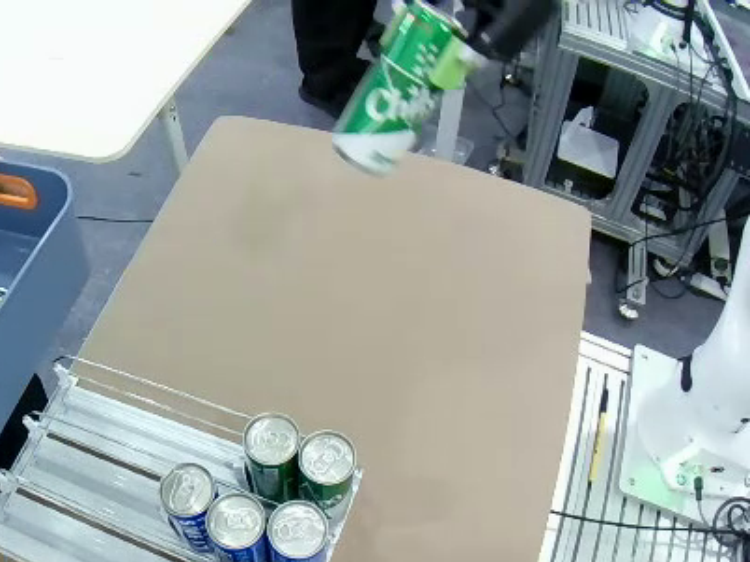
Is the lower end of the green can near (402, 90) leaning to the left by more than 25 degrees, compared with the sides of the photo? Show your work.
Ends: lower (352, 163); upper (450, 18)
Result: yes
